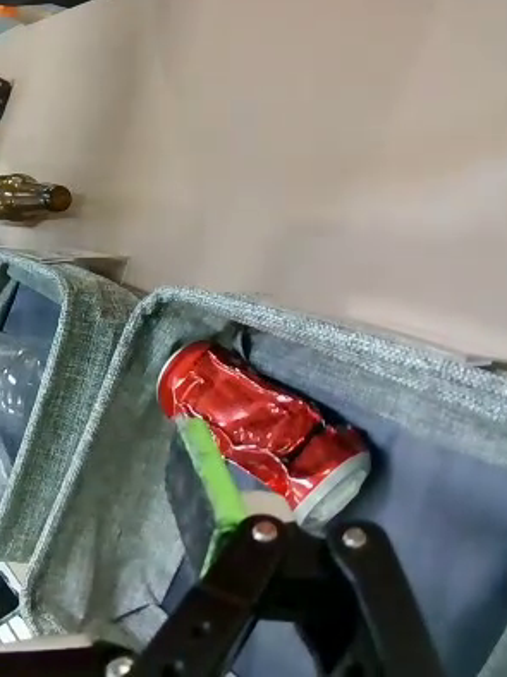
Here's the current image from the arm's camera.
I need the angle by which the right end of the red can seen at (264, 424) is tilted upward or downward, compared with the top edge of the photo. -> 37 deg down
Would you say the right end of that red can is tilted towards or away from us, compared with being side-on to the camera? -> towards
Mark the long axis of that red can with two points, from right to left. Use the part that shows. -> (355, 494) and (172, 355)
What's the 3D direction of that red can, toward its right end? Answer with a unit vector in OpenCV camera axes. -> x=0.69, y=0.43, z=-0.58
